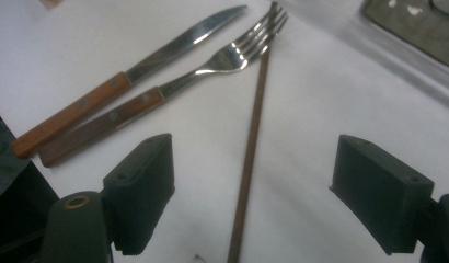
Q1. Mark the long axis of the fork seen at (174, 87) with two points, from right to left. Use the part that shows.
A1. (291, 23) and (40, 161)

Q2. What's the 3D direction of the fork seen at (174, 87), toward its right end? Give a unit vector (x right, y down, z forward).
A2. [0.87, -0.50, 0.06]

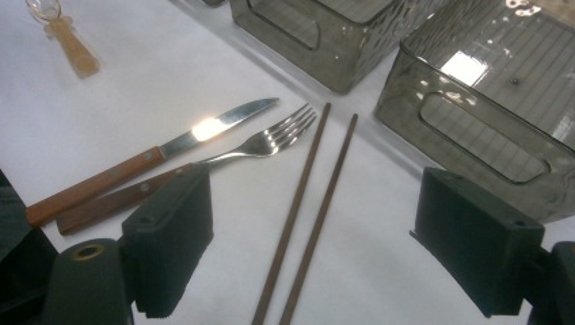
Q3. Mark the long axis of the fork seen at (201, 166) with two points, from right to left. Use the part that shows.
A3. (318, 121) and (55, 223)

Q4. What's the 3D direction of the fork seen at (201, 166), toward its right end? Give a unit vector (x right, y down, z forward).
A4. [0.88, -0.37, 0.29]

